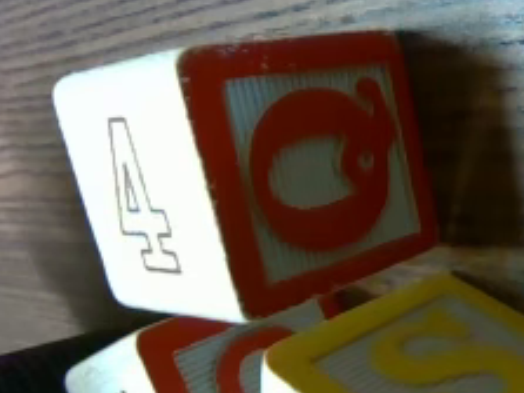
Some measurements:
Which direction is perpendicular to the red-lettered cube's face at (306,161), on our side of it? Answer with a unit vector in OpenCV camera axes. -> x=0.52, y=-0.01, z=-0.86
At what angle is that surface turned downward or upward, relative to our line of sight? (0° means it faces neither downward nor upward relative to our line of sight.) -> 3 degrees up
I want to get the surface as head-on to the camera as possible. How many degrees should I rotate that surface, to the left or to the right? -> turn it 34 degrees left
